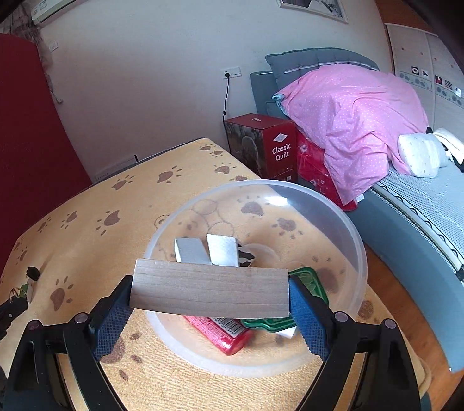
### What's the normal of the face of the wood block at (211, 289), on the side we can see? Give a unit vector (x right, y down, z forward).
x=0.11, y=-0.53, z=-0.84

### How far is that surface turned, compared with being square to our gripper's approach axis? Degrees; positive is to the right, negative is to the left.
2

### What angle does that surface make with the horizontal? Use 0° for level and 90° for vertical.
24°

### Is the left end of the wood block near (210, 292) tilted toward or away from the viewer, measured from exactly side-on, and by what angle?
0°

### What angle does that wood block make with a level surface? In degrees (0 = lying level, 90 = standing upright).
16°

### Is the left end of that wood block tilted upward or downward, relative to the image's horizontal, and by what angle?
upward by 5°

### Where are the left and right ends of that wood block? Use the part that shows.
(132, 281) and (289, 295)

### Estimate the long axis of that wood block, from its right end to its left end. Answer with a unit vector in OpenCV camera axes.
x=-0.99, y=-0.09, z=-0.07

